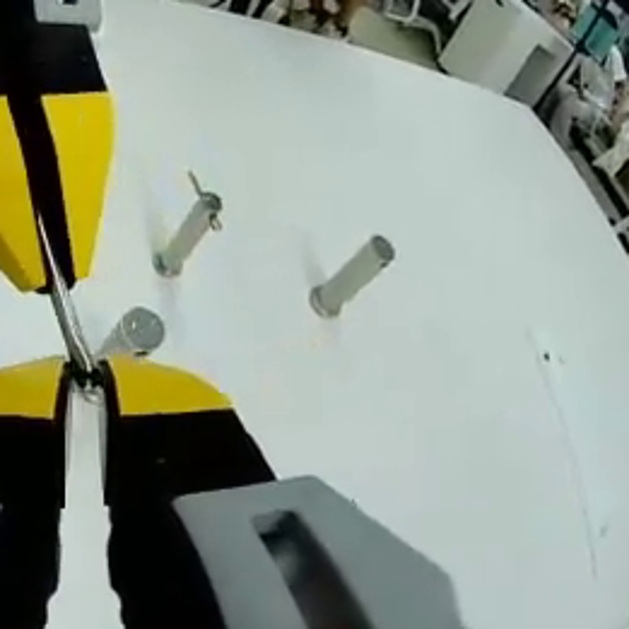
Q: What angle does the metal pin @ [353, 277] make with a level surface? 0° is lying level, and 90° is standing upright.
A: 88°
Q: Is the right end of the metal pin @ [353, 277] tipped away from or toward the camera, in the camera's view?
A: toward the camera
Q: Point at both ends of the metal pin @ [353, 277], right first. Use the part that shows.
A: [388, 242] and [316, 310]
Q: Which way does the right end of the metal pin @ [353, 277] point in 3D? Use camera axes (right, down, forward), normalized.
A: x=0.58, y=-0.48, z=-0.66
